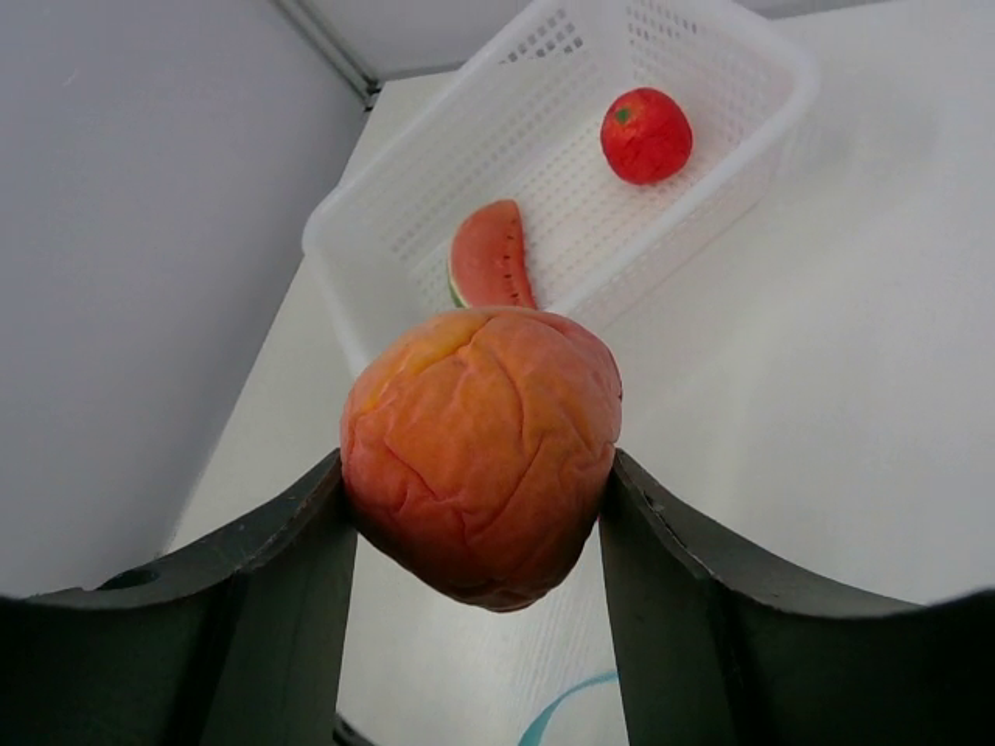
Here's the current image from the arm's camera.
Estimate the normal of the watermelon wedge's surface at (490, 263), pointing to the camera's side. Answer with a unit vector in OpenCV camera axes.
[0.11, -0.46, -0.88]
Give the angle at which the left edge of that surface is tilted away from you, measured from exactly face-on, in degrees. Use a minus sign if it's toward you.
-7
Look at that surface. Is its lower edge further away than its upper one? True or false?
false
